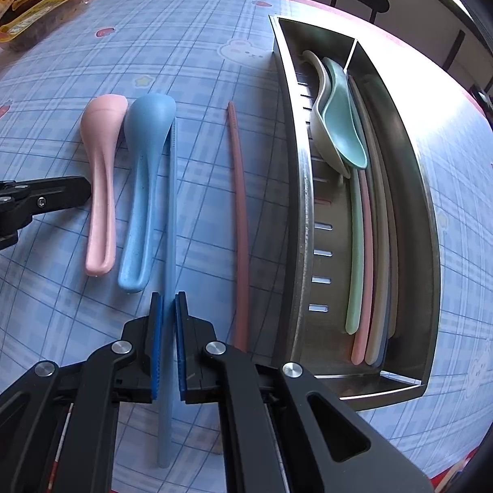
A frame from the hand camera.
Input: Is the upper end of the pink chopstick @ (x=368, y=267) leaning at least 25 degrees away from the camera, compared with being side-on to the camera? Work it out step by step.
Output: Ends: upper (x=361, y=169); lower (x=356, y=365)
Axis, lower to upper (right, down, forward): (0.12, -0.96, 0.26)
Result: No
